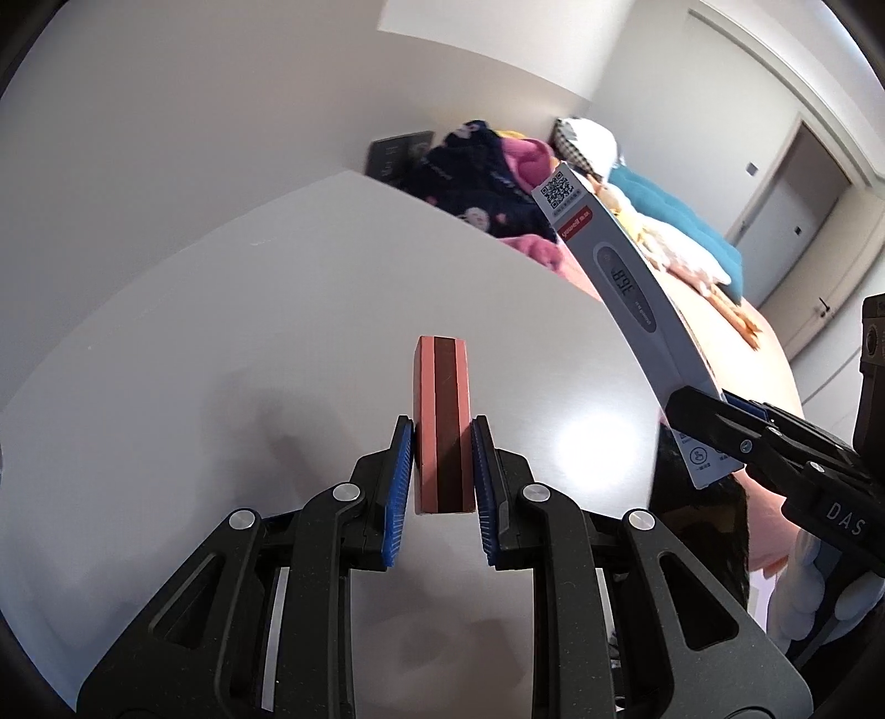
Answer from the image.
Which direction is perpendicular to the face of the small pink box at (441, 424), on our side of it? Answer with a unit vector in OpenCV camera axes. x=0.18, y=-0.43, z=-0.88
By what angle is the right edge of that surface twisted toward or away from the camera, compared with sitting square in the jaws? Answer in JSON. {"direction": "away", "degrees": 10}
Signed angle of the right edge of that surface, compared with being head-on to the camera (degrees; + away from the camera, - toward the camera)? 10
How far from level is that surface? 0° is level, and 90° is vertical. 12 deg
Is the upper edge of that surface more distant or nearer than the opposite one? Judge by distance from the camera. more distant
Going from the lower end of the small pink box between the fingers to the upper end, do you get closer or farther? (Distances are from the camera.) farther
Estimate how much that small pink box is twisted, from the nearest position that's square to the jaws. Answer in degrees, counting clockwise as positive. -2
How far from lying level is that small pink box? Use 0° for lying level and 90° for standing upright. 10 deg
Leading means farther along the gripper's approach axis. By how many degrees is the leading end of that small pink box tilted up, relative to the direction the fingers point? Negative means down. 47
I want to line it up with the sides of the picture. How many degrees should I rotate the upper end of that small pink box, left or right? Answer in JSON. {"turn": "right", "degrees": 2}
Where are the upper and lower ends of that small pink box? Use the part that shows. (440, 335) and (445, 514)
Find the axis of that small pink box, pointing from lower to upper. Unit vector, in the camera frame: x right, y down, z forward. x=-0.03, y=-0.90, z=0.44
